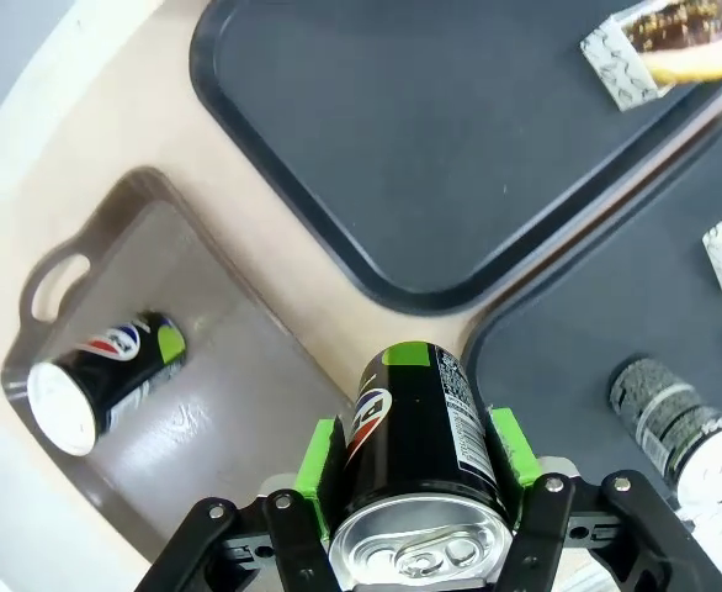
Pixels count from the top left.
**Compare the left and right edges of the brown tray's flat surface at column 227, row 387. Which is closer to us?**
Right.

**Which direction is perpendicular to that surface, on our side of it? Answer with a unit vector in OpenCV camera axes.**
x=-0.11, y=0.23, z=-0.97

